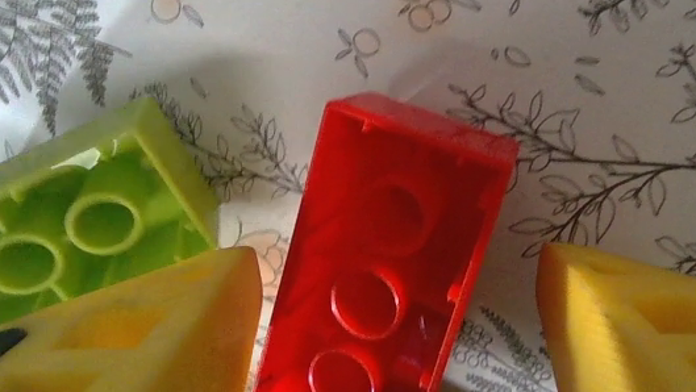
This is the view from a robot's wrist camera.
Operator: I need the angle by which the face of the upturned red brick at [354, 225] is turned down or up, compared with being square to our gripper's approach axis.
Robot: Up by 23 deg.
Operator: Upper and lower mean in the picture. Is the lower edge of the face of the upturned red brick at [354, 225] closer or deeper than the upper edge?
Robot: Deeper.
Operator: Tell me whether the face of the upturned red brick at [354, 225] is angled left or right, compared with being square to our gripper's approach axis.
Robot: Left.
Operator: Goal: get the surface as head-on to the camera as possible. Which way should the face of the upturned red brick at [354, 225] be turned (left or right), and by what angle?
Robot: Turn it right by 24 deg.
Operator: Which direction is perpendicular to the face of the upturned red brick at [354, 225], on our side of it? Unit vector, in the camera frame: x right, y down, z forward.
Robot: x=-0.39, y=0.25, z=-0.88
